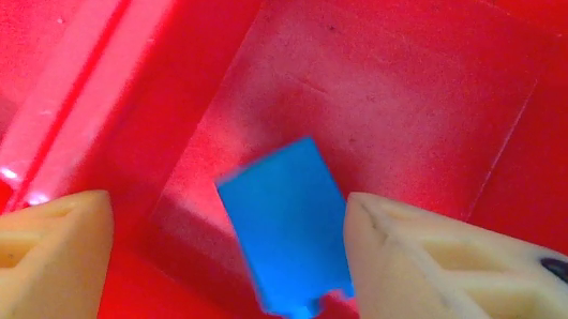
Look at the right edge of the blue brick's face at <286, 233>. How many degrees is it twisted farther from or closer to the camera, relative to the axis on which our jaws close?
closer to the camera by 11°
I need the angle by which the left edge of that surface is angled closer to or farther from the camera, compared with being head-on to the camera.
farther from the camera by 3°
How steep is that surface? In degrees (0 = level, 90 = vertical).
4°
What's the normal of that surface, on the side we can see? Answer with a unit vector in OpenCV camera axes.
x=-0.05, y=0.04, z=-1.00
